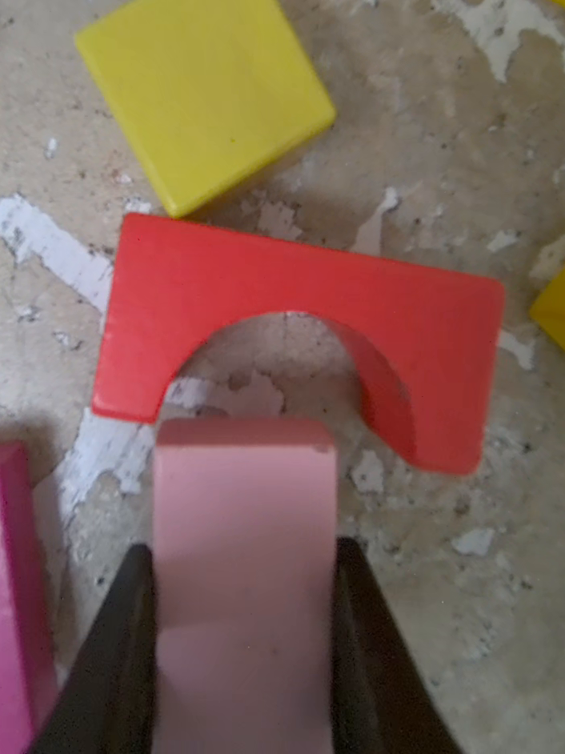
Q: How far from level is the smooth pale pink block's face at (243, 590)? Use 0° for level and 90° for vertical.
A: 4°
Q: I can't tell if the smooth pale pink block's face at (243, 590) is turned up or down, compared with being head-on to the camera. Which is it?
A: down
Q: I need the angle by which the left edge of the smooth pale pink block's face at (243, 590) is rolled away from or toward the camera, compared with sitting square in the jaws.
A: 0°
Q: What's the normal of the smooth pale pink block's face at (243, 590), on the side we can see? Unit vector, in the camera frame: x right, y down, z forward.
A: (0.09, 0.21, -0.97)
